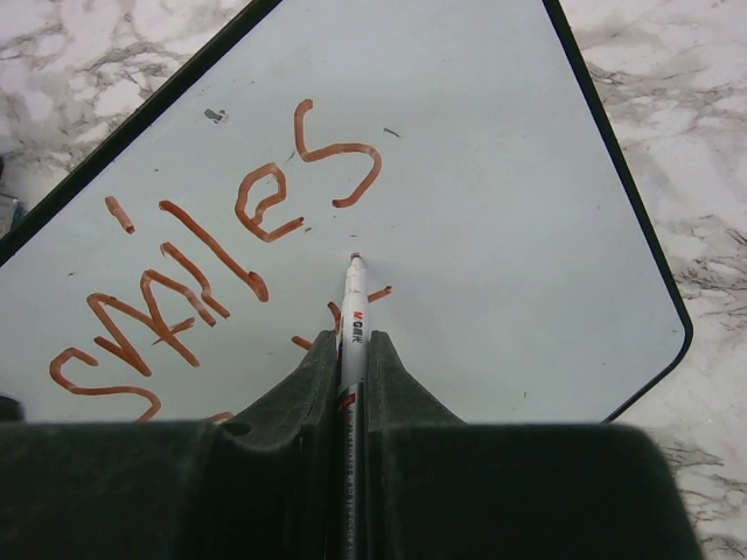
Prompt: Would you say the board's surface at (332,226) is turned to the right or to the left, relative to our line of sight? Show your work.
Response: Normal (right, down, forward): (0.28, 0.40, -0.87)
Result: to the right

